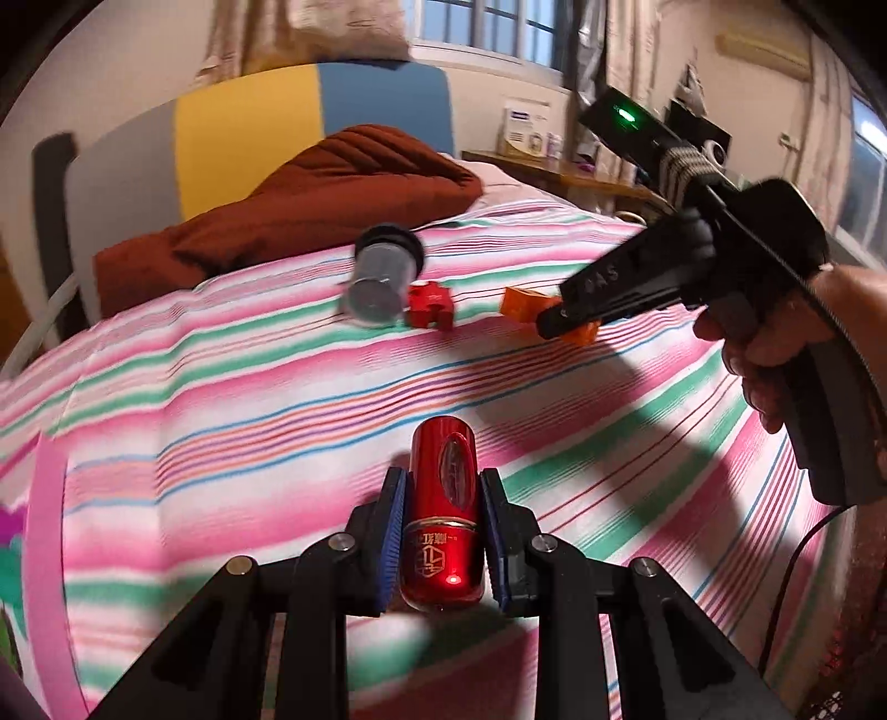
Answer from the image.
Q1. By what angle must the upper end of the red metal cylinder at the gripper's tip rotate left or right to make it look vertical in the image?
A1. turn it 3° left

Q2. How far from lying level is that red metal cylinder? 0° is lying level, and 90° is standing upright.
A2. 3°

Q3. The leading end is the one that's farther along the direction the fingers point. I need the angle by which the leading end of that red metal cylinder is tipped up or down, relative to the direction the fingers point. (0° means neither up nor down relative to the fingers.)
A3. 25° up

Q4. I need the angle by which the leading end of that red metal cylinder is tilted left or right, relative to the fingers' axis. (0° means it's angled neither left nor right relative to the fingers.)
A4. 4° right

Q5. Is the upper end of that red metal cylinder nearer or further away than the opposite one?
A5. further away

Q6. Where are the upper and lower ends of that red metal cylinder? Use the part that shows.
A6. (446, 416) and (435, 610)

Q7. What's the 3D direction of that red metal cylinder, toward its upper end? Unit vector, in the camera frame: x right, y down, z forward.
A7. x=0.05, y=-0.59, z=0.81

